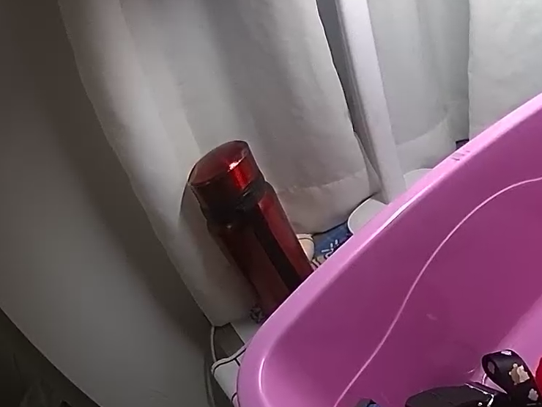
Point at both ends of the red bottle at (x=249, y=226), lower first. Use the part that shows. (x=293, y=299) and (x=211, y=150)
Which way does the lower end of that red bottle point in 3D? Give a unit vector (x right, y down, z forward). [0.45, 0.81, 0.37]
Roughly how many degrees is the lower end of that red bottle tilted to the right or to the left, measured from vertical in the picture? right by 29 deg
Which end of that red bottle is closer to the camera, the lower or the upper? upper
